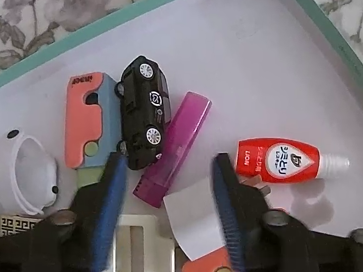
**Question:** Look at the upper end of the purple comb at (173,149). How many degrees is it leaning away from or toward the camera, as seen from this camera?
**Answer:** 9 degrees away

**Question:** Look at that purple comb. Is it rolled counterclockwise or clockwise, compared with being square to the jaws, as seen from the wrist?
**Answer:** clockwise

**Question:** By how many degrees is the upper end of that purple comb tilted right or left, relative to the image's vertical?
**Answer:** 26 degrees right

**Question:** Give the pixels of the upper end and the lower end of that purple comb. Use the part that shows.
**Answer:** (200,94) and (146,202)

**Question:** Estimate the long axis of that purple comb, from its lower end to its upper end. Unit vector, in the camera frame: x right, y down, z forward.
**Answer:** (0.43, -0.88, 0.20)

